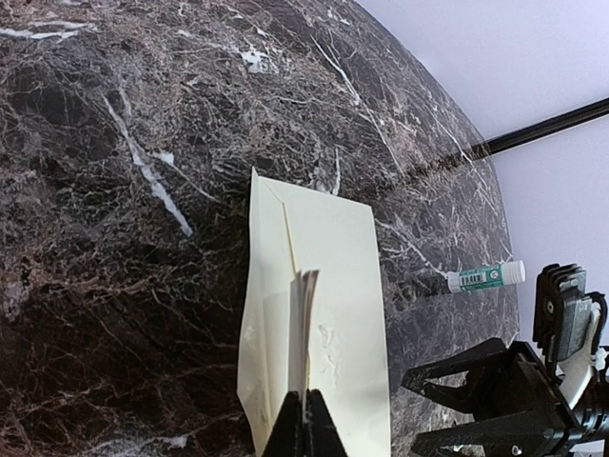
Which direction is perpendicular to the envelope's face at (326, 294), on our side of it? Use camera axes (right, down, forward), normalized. (0.67, -0.24, -0.70)
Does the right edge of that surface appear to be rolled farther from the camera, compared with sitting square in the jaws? Yes
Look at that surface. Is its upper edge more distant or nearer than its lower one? More distant
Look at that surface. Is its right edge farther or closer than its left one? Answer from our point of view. Farther
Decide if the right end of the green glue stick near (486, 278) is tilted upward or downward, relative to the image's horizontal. Up
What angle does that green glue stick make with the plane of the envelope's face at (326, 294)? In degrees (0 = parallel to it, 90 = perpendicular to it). 89 deg
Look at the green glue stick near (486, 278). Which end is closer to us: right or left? Right
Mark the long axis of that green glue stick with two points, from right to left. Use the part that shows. (524, 270) and (448, 284)
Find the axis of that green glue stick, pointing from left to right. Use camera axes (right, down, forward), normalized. (0.67, -0.23, -0.71)
